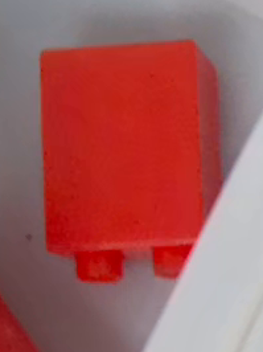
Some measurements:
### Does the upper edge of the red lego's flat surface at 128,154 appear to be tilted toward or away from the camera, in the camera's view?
Away

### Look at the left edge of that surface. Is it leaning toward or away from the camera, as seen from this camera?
Away

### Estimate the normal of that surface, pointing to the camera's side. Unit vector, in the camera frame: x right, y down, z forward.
[-0.37, -0.20, -0.91]

